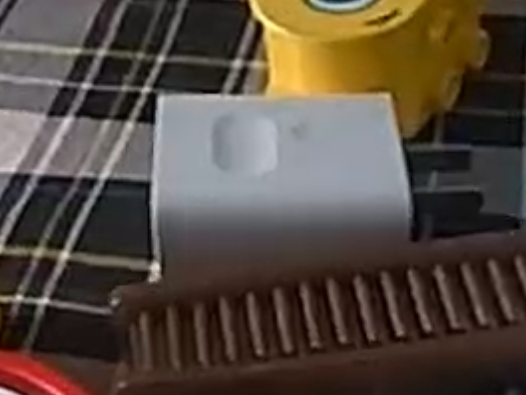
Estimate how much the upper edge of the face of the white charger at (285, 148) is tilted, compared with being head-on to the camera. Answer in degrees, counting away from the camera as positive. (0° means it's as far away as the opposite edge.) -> 50
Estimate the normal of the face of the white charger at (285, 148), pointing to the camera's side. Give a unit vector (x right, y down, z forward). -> x=-0.01, y=-0.74, z=-0.68
